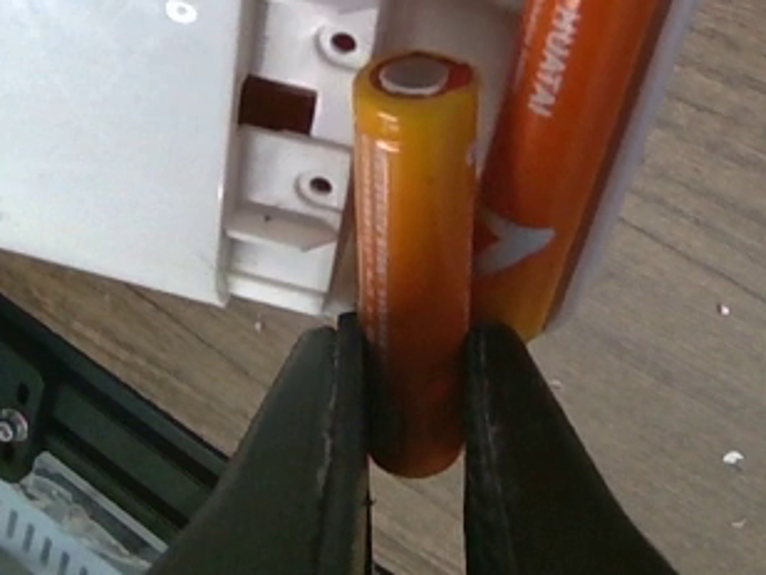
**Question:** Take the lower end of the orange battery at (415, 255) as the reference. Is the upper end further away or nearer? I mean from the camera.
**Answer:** nearer

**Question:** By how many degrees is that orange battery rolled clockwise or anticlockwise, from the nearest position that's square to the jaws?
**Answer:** 1° clockwise

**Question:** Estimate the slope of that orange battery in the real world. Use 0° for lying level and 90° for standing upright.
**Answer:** 13°

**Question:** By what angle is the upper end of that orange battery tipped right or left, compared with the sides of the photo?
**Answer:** 0°

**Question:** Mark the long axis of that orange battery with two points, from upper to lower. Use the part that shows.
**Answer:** (413, 53) and (417, 474)

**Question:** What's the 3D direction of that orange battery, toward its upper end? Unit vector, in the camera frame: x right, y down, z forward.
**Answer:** x=-0.03, y=-0.77, z=-0.64

